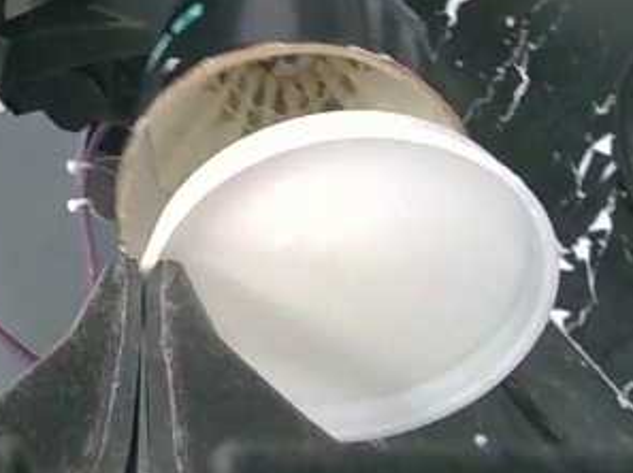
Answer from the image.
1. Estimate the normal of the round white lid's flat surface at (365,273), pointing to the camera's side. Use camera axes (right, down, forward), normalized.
(0.16, 0.53, -0.83)
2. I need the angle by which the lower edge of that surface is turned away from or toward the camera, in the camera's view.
away by 35 deg
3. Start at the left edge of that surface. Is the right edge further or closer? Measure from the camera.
further
